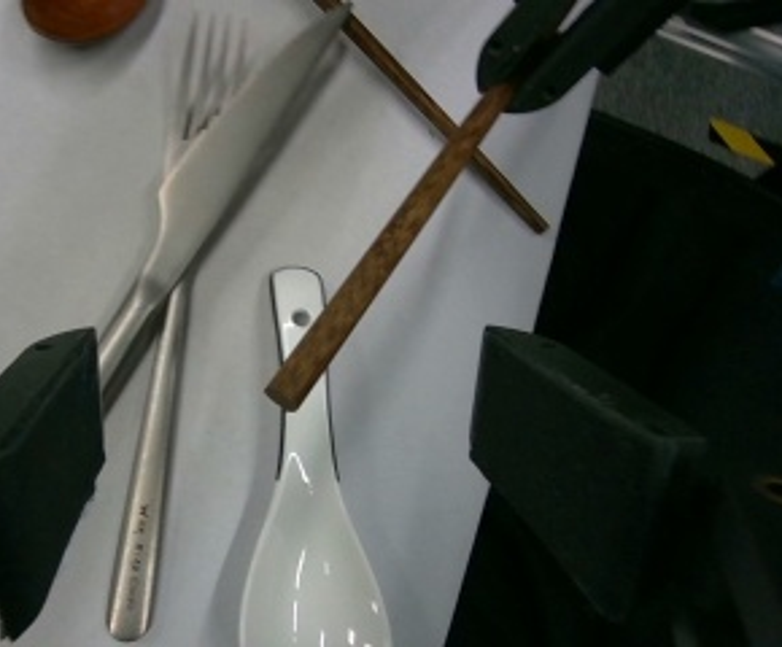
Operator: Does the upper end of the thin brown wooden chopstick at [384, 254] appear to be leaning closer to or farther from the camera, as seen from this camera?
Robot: Farther from the camera
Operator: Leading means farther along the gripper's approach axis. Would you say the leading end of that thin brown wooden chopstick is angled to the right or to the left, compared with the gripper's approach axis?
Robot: To the right
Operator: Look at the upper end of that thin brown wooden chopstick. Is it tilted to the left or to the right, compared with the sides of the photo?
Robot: To the right
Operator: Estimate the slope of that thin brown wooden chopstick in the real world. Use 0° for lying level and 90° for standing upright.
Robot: 9 degrees
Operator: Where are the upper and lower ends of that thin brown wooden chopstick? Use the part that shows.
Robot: [506, 83] and [277, 404]
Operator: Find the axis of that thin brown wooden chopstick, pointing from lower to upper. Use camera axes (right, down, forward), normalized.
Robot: x=0.47, y=-0.72, z=0.51
